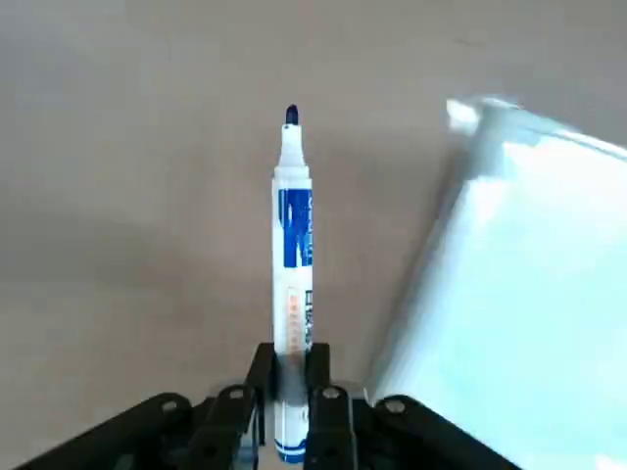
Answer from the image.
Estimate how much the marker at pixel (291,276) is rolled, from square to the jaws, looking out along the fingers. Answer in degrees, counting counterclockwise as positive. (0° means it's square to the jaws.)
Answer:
0
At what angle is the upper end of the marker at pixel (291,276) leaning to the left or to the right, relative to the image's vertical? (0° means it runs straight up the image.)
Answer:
0 degrees.
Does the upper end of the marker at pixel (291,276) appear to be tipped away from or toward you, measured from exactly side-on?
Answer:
Toward.
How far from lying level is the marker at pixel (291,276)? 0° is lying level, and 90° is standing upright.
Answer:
13 degrees.
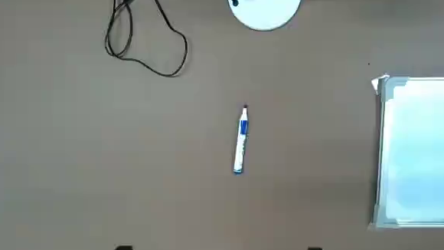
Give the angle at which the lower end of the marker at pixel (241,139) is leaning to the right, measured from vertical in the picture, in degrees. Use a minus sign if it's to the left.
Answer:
-7
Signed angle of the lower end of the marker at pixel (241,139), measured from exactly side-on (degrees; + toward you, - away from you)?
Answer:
-4
